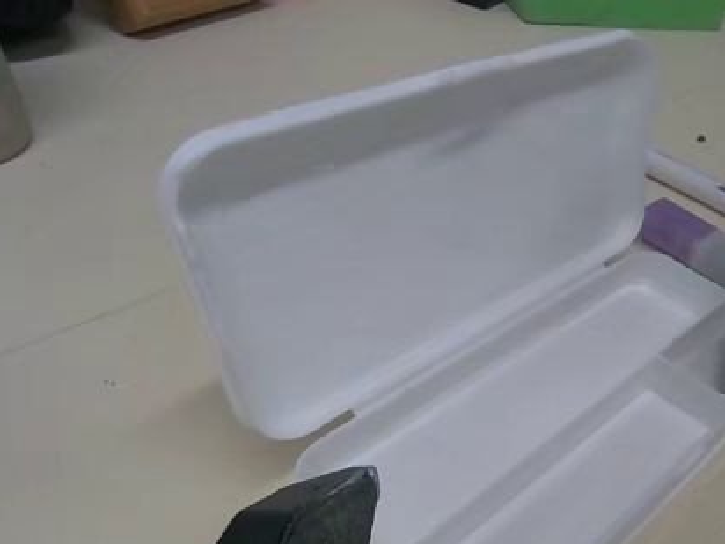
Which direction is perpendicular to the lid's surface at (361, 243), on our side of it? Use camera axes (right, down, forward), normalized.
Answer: [0.67, 0.27, -0.70]
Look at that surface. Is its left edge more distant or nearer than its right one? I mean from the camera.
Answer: Nearer.
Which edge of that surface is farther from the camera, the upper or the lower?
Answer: Lower.
